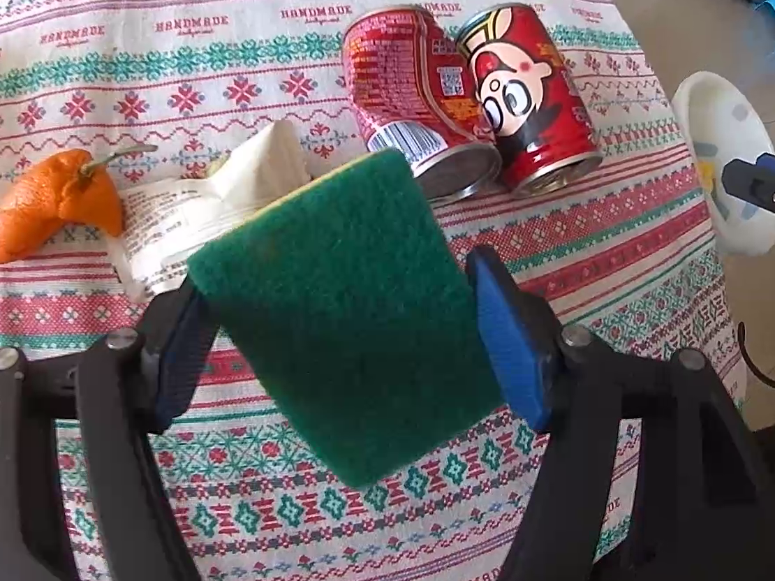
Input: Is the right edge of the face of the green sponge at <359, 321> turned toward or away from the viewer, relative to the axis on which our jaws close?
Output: away from the viewer
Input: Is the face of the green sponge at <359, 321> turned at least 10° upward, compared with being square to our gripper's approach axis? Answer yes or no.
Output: yes
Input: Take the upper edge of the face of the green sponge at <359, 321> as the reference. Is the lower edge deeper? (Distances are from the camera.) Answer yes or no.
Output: yes
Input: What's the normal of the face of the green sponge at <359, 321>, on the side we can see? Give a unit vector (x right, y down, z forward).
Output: x=0.25, y=0.26, z=-0.93
